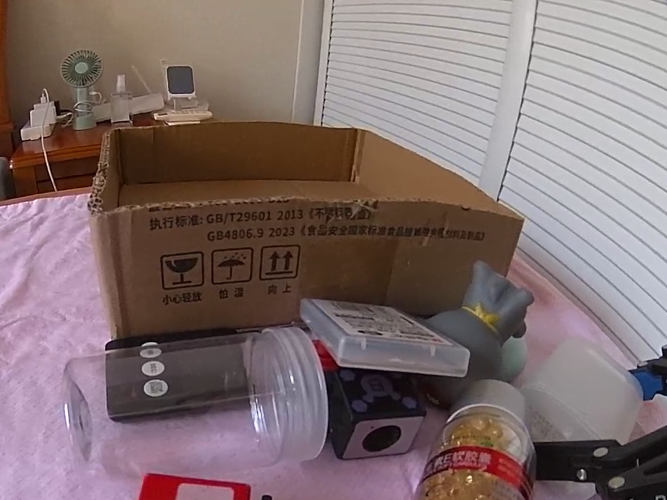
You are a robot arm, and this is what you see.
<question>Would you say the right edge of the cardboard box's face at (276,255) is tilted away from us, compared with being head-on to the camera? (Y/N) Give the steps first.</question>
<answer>Normal (right, down, forward): [0.39, 0.44, -0.81]
Result: Y</answer>
